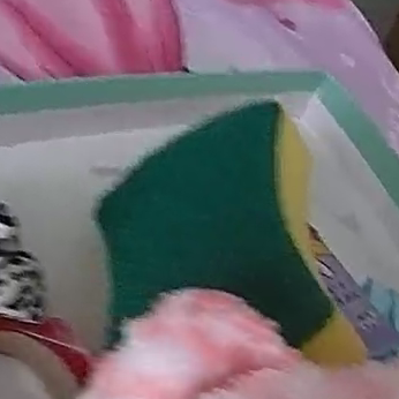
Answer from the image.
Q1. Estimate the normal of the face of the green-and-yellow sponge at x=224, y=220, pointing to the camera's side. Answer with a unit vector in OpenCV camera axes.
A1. (-0.28, -0.53, -0.80)

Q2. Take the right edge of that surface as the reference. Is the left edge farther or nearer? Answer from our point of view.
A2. farther

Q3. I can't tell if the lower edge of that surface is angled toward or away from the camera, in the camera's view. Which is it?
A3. toward

